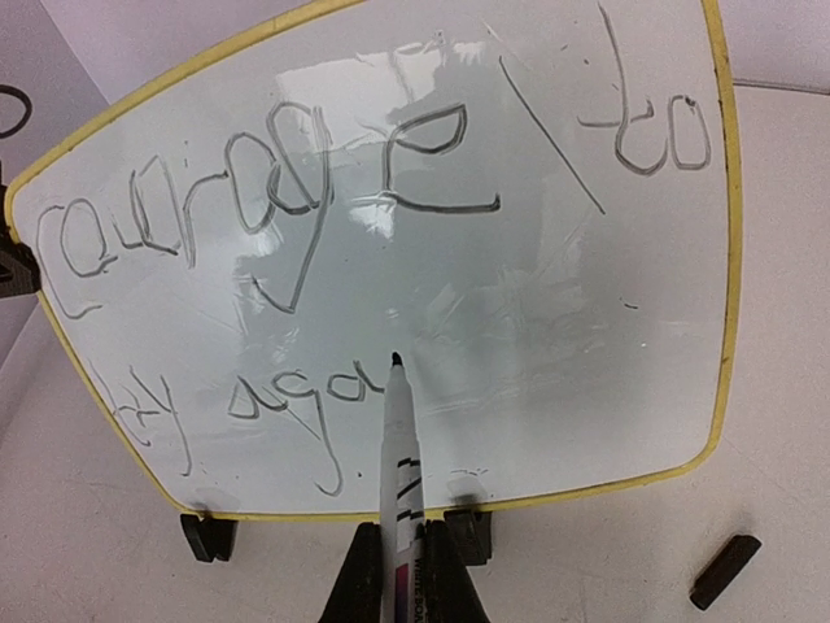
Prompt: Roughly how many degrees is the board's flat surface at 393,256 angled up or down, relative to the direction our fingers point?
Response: down by 1 deg

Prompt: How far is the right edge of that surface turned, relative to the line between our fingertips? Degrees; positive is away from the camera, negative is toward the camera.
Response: -7

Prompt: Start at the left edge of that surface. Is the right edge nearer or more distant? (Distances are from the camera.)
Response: nearer

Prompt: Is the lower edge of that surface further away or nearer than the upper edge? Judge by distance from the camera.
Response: further away

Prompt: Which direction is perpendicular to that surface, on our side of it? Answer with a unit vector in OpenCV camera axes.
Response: (-0.10, 0.46, -0.88)

